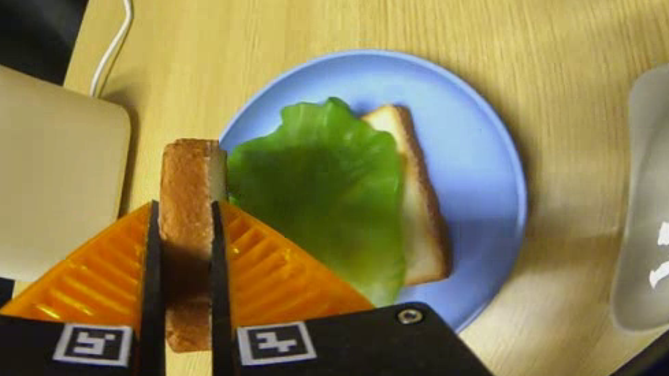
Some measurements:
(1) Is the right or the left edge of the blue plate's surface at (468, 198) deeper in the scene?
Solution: Left
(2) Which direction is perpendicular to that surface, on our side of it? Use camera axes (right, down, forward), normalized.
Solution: x=-0.63, y=-0.05, z=-0.77
